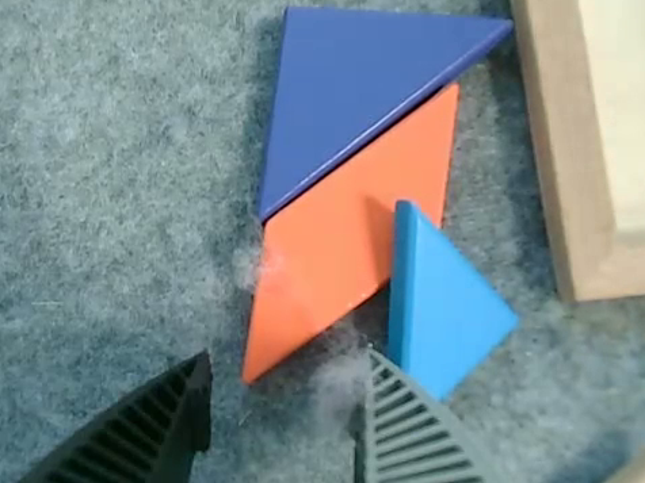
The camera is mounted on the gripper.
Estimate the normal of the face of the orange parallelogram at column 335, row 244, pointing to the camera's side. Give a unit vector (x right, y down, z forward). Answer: (0.00, -0.12, -0.99)
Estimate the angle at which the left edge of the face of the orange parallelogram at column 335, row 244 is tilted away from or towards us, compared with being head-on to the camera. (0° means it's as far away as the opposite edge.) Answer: towards us by 1°
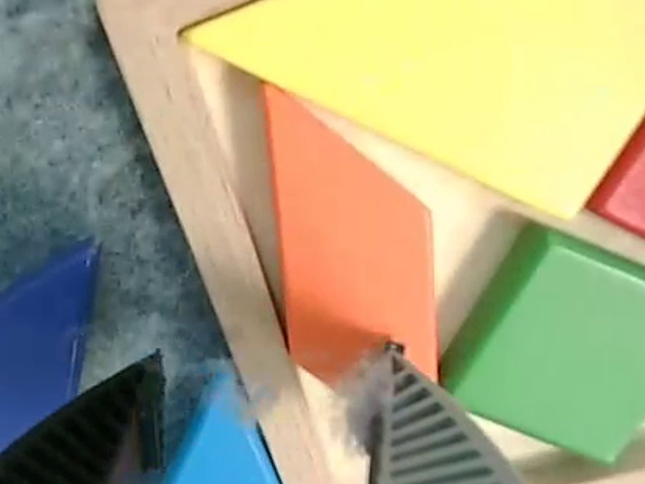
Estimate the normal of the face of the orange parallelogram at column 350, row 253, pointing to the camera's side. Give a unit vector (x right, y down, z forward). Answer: (0.12, 0.30, -0.95)
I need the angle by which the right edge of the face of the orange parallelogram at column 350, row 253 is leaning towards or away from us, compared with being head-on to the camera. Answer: away from us by 10°
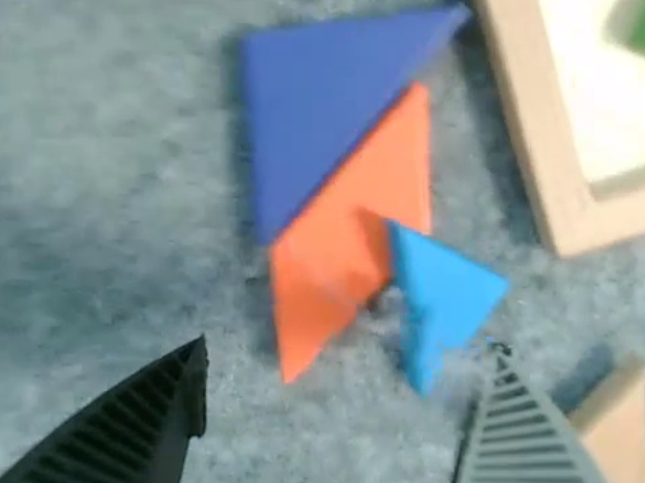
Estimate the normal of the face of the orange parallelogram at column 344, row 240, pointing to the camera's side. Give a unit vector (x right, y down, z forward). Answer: (0.01, 0.20, -0.98)
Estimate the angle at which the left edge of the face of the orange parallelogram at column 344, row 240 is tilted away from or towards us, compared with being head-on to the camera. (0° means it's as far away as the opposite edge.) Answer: towards us by 3°
